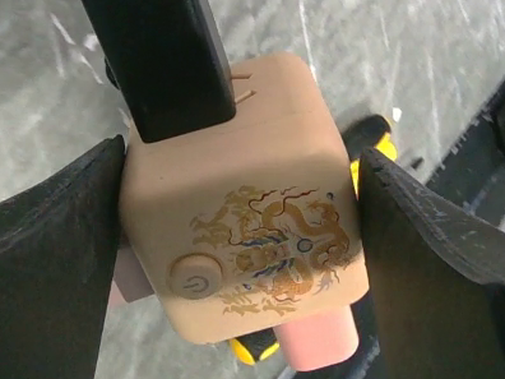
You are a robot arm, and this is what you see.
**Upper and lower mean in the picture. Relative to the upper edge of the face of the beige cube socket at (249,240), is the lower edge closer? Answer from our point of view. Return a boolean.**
False

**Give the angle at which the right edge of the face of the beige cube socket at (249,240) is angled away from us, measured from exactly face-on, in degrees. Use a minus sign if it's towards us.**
4

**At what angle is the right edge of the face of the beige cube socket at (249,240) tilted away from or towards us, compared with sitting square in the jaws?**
5° away.

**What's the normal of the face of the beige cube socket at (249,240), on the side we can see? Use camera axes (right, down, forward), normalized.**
(0.05, 0.57, -0.82)

